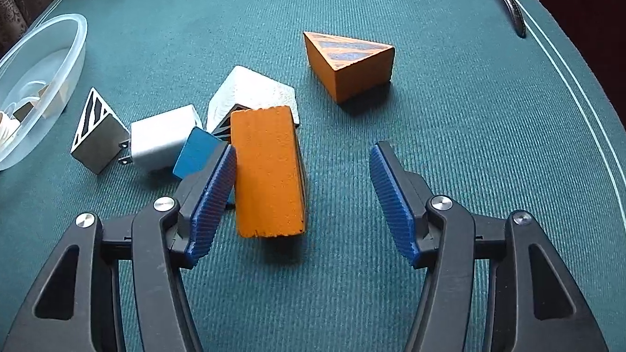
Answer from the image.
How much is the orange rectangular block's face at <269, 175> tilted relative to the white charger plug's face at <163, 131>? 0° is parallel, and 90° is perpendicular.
16 deg

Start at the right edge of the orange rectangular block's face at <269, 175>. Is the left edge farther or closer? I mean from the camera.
Farther

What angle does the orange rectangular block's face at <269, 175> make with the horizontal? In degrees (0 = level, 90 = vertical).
17 deg

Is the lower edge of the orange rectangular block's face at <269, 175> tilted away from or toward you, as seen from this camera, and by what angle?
7 deg toward

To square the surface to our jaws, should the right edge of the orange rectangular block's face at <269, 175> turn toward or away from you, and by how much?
Turn it 6 deg away from me

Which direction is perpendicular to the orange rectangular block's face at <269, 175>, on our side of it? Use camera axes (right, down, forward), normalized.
[-0.08, -0.11, -0.99]

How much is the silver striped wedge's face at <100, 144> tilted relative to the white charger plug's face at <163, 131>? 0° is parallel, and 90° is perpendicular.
86 deg

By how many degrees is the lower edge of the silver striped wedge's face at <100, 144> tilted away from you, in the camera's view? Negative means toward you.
32

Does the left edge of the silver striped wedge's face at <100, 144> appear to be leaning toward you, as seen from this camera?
Yep

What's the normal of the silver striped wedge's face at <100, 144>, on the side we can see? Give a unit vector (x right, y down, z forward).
[0.83, 0.48, -0.30]

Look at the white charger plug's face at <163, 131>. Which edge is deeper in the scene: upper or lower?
Upper

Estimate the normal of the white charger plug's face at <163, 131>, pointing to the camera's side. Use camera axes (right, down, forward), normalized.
[-0.03, -0.38, -0.93]

